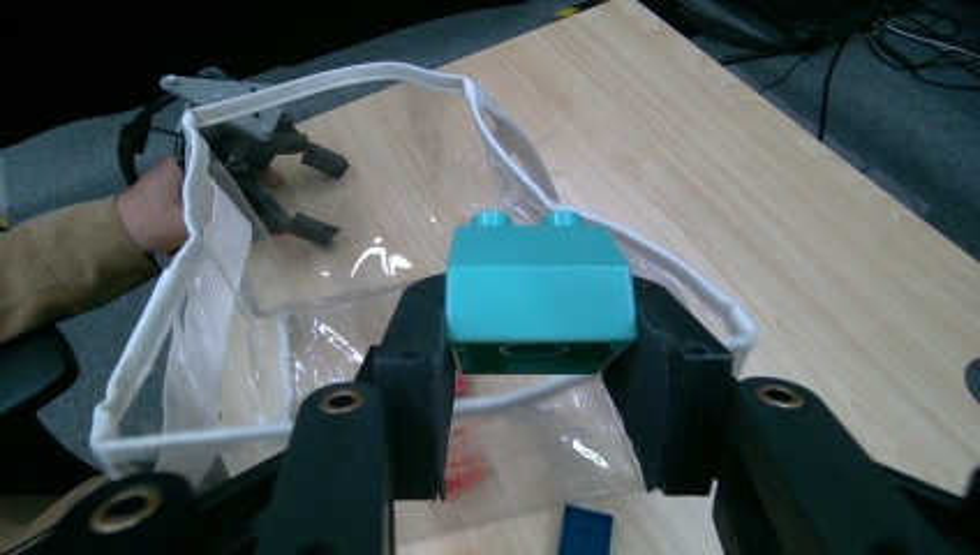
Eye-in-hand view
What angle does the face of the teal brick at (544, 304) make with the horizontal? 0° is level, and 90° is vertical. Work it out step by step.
Normal (right, down, forward): (-0.01, -0.24, -0.97)
Up: (-0.03, -0.51, -0.86)
Result: 17 deg

